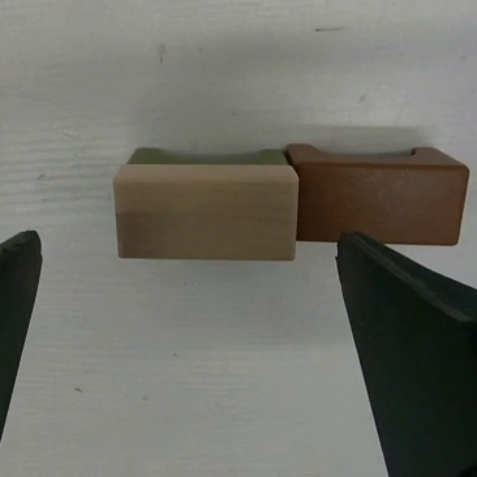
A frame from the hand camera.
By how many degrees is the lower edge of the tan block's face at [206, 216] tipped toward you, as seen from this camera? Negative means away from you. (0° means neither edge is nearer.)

-21

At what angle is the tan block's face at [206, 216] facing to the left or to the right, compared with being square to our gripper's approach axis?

Left by 3°.

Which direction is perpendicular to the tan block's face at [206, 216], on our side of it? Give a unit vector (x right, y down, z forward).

[0.02, 0.39, -0.92]

